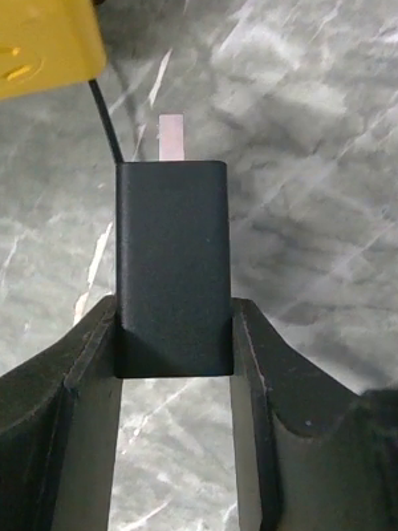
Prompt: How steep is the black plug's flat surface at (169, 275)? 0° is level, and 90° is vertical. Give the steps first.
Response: Normal (right, down, forward): x=0.04, y=-0.01, z=-1.00
Up: x=-0.38, y=0.24, z=-0.89
Result: 29 degrees

